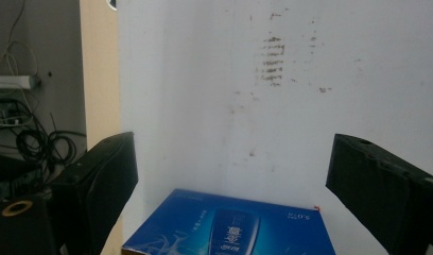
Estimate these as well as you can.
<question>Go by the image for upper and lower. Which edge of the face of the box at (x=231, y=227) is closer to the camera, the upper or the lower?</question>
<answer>the lower edge</answer>
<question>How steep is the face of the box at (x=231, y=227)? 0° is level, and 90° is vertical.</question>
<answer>90°</answer>
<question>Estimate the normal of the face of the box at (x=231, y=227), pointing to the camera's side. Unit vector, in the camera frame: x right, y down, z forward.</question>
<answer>[0.06, -0.98, -0.18]</answer>
